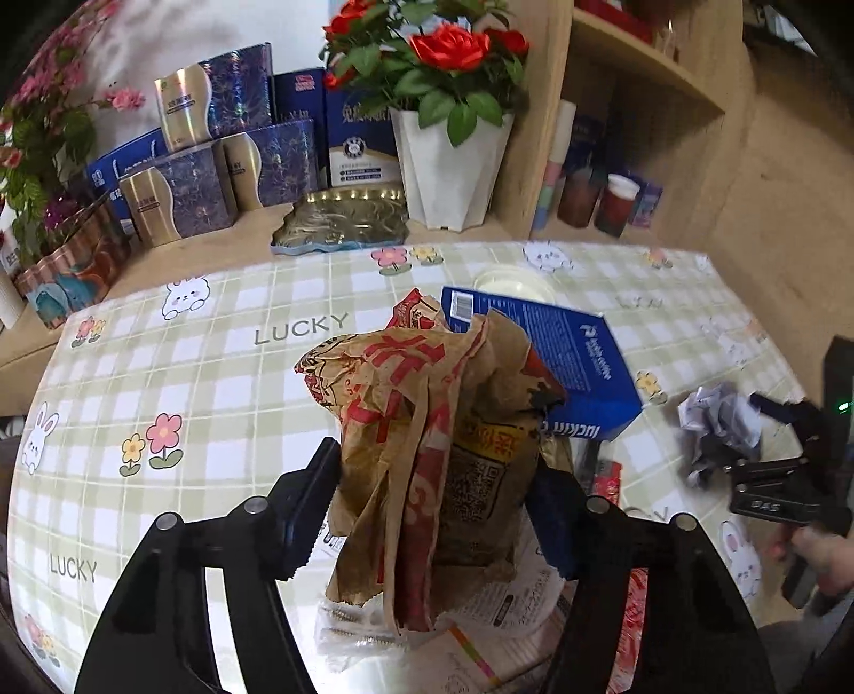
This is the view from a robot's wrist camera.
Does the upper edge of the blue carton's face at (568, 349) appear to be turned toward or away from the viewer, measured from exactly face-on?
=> Away
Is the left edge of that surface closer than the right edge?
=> Yep
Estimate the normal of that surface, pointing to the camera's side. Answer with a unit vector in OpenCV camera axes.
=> x=0.08, y=-0.75, z=-0.66
